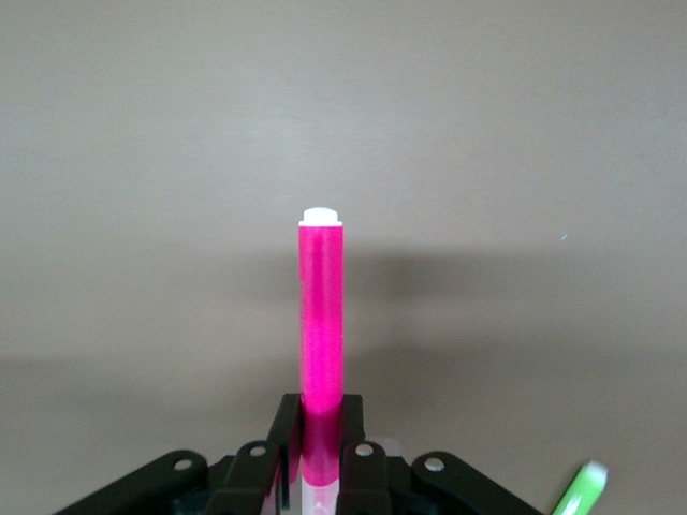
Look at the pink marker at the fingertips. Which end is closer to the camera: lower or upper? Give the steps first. Ends: lower (323, 486); upper (322, 208)
Axis, upper to lower (right, down, forward): (-0.01, 0.98, 0.17)
Result: upper
